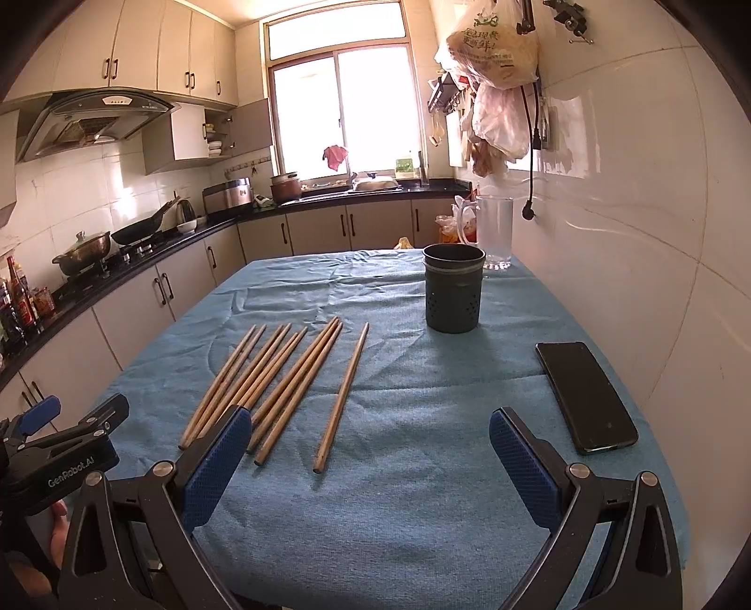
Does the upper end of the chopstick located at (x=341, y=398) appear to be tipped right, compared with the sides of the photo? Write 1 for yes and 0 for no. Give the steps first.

Ends: upper (x=367, y=322); lower (x=316, y=473)
Result: 1

